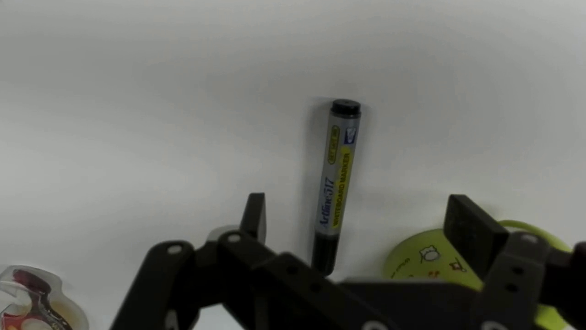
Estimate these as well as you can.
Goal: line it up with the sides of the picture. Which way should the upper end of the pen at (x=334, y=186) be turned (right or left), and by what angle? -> Turn it 9 degrees left
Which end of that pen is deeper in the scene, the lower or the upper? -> The lower end
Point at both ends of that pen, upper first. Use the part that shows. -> (x=348, y=99) and (x=319, y=274)
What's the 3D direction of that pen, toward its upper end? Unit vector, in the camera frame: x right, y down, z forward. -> [0.09, -0.89, -0.44]
